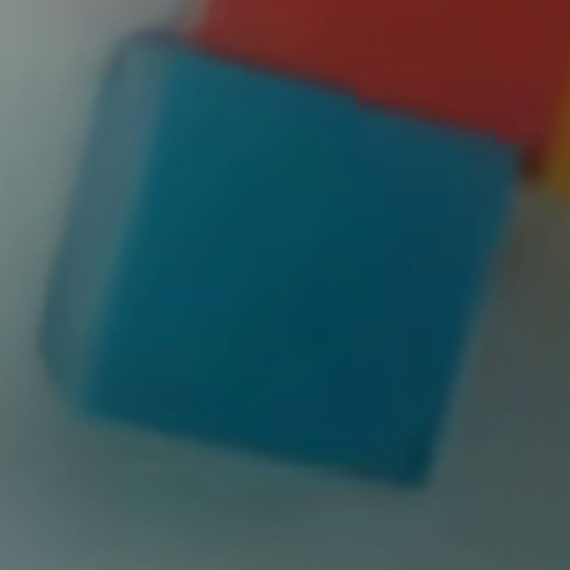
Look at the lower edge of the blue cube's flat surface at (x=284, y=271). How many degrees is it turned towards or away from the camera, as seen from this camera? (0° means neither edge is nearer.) away by 6 degrees
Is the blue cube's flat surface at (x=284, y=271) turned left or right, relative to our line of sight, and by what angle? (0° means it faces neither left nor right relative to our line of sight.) right by 10 degrees
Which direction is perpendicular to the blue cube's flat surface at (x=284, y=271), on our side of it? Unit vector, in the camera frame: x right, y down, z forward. (0.17, 0.10, -0.98)
